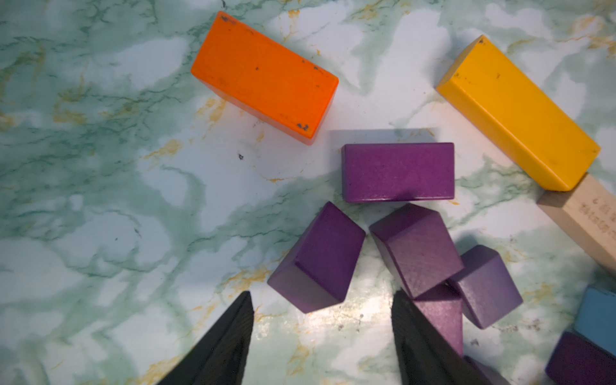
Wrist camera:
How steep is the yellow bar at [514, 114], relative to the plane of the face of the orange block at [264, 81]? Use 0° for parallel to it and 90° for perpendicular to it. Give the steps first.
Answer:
Ends: upper [458, 55]; lower [582, 184]
Axis, lower to upper (right, down, forward): [-0.76, -0.65, -0.06]
Other normal: [0.00, 0.11, -0.99]
Result: 0 degrees
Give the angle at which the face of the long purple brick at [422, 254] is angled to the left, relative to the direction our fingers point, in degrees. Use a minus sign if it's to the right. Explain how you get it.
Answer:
Normal (right, down, forward): [0.01, 0.05, -1.00]
Fingers: [0.04, -0.50, 0.87]
Result: -4
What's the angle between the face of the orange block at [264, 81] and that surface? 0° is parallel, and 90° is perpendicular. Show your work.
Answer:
Normal (right, down, forward): [0.00, 0.11, -0.99]
Other normal: [0.01, 0.05, -1.00]
Result: 4 degrees
